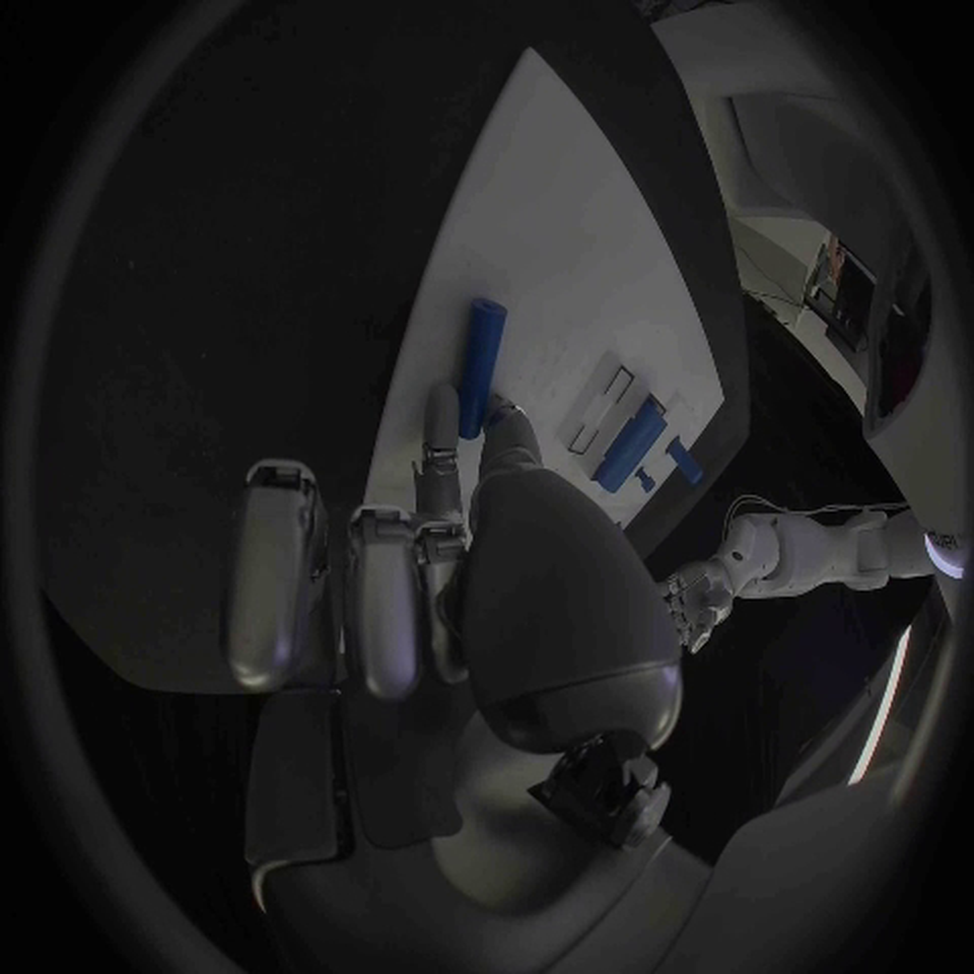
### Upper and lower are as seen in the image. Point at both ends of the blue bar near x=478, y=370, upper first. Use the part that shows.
x=490, y=300 and x=467, y=439

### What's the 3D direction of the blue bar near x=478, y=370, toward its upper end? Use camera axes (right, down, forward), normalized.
x=0.20, y=-0.72, z=-0.66

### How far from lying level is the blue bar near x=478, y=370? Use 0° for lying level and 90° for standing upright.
3°

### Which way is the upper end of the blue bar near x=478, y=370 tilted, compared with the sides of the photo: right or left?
right

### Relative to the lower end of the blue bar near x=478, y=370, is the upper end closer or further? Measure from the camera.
closer

